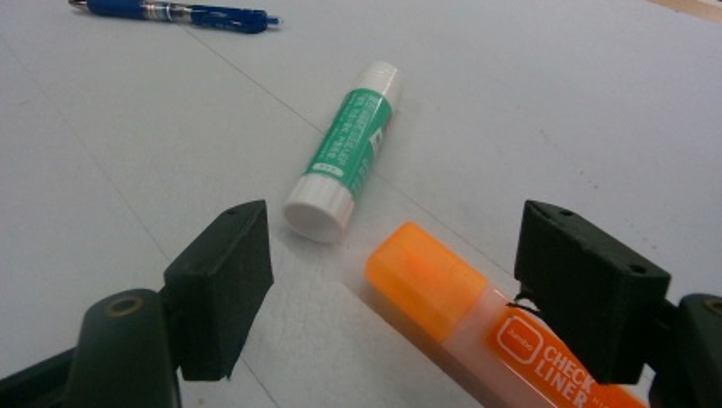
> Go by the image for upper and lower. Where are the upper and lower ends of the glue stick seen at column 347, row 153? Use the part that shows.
column 389, row 64 and column 307, row 237
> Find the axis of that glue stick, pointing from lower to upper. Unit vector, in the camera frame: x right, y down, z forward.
[0.31, -0.77, 0.56]
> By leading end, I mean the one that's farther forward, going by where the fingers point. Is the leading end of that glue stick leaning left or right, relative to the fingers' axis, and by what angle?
Right by 22°.
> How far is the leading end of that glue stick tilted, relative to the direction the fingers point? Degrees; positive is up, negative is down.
36
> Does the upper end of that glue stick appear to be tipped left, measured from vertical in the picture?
Nope.
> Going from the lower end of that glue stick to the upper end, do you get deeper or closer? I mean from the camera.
Deeper.
